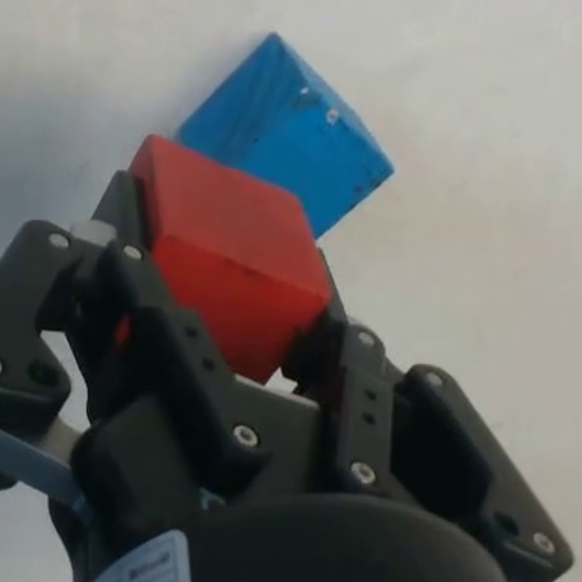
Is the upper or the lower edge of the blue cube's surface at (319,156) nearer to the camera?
the upper edge

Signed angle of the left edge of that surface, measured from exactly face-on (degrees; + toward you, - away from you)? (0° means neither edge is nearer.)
16

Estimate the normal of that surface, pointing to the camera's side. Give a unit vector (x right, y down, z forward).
x=0.23, y=0.55, z=-0.80

